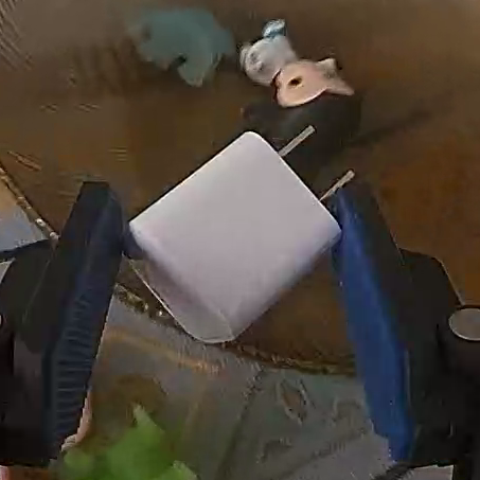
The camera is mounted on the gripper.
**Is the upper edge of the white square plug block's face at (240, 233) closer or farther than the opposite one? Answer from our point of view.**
farther

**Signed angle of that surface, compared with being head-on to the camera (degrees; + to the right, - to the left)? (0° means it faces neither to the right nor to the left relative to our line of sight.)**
8

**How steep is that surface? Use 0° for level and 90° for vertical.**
16°

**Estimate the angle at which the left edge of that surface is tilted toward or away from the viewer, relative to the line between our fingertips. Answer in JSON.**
{"direction": "toward", "degrees": 5}

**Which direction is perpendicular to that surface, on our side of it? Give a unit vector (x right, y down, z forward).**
(0.13, -0.25, -0.96)

